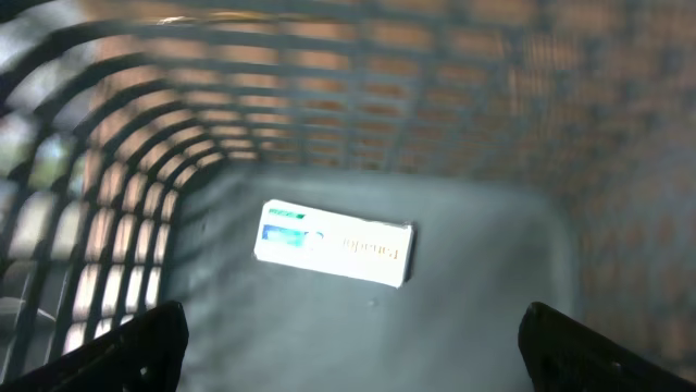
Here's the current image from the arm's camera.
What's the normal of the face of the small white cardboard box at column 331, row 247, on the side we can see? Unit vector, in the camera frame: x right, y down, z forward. x=0.03, y=-0.09, z=-0.99
